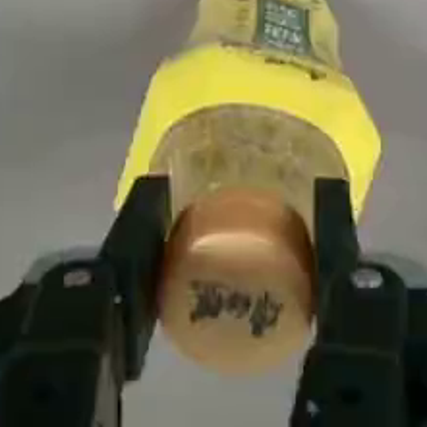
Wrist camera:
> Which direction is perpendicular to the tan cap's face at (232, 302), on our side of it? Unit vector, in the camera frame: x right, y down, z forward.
(-0.08, 0.37, -0.93)
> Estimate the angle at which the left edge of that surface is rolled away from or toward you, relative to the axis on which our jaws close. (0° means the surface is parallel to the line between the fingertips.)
1° toward
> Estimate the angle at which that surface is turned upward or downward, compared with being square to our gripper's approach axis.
3° up
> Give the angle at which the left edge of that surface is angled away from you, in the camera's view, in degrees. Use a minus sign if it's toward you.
4
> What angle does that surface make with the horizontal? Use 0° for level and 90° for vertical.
5°
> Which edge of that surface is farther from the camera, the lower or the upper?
lower
